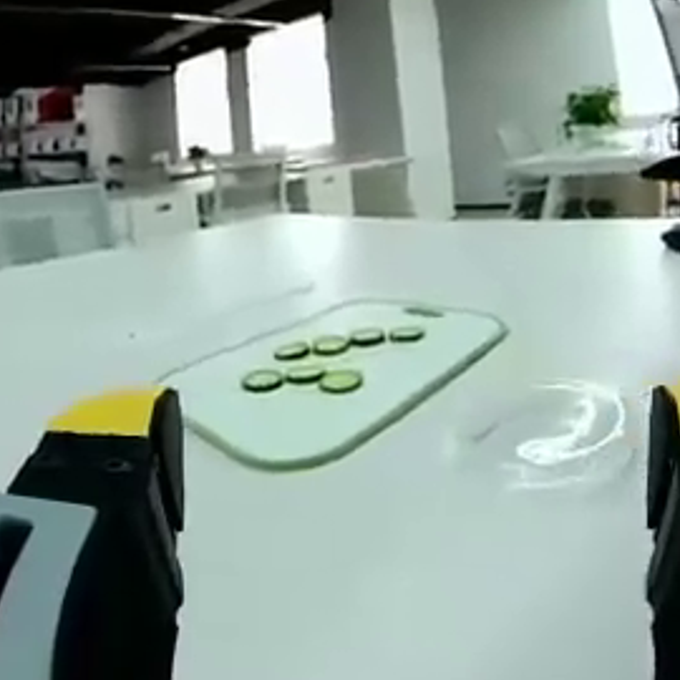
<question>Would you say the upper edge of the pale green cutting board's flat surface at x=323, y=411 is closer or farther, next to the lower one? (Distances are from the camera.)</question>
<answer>Farther.</answer>
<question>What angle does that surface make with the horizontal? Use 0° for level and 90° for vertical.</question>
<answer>0°.</answer>
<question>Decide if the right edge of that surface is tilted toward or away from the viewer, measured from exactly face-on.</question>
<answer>Toward.</answer>
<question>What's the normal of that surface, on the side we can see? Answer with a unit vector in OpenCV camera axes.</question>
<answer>(-0.12, -0.92, -0.37)</answer>
